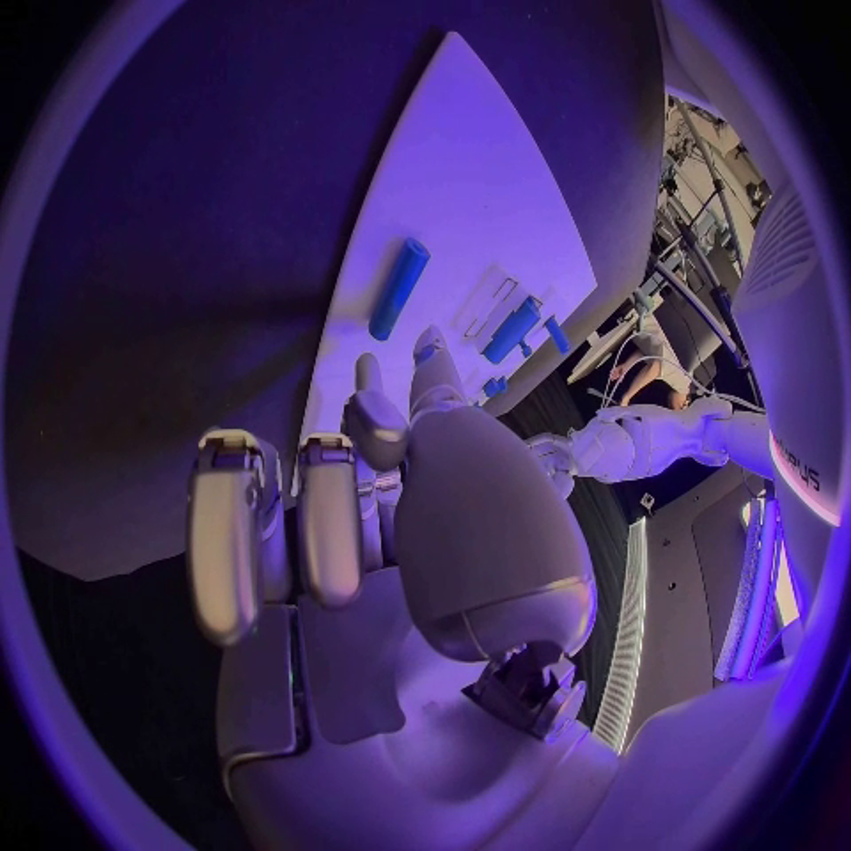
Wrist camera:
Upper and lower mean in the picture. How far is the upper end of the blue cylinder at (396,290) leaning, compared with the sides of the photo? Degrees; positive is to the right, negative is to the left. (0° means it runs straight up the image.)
25
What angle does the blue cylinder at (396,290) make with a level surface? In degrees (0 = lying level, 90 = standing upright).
0°.
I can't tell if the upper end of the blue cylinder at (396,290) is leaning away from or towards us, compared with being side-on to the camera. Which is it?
Towards us.
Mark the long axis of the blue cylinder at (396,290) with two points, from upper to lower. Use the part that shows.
(418,243) and (375,338)
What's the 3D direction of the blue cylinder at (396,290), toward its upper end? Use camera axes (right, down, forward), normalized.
[0.51, -0.51, -0.69]
